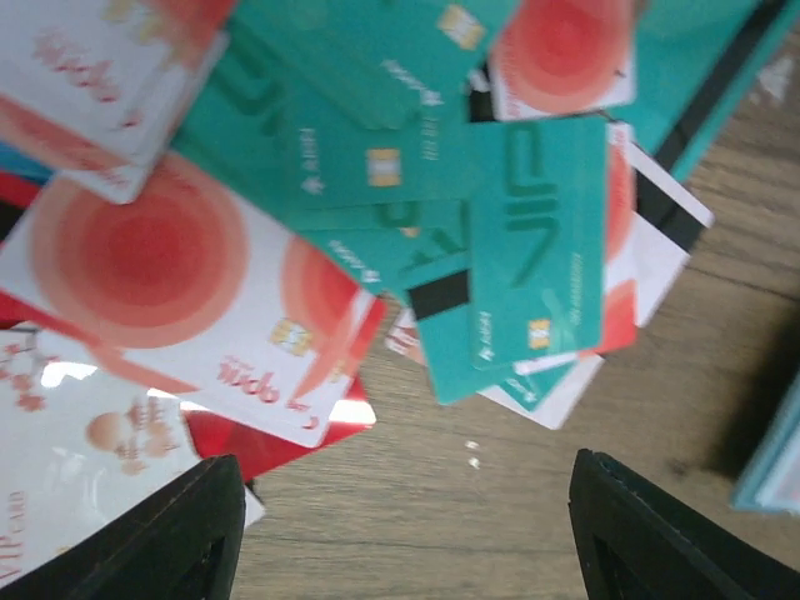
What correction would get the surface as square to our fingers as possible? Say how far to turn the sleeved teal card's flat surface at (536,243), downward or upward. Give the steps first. Normal (right, down, forward): [0.27, 0.25, -0.93]
Fingers: [0.01, -0.41, 0.91]
Result: Turn it downward by 9 degrees.
